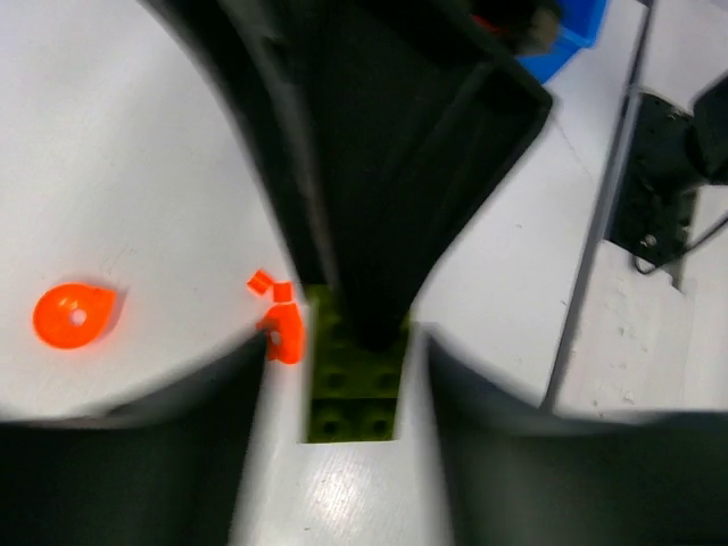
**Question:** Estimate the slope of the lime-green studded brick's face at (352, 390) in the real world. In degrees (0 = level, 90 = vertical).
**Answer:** 28°

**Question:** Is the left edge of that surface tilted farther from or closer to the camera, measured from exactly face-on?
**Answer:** closer to the camera

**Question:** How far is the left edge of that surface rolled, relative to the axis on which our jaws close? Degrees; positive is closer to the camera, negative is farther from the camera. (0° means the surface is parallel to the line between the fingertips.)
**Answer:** 10

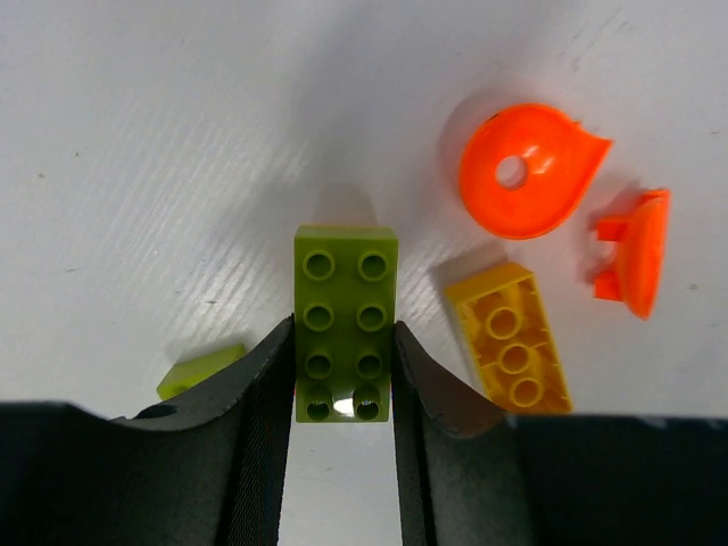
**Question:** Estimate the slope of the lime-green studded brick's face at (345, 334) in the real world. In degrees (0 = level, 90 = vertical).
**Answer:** 3°

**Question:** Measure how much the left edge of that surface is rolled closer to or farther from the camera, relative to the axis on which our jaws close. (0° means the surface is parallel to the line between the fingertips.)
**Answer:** 4° closer to the camera

